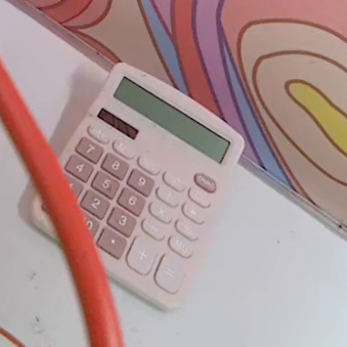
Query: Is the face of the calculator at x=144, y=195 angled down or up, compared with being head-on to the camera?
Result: up
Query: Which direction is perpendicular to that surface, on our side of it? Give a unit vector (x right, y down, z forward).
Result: x=0.36, y=-0.47, z=-0.80
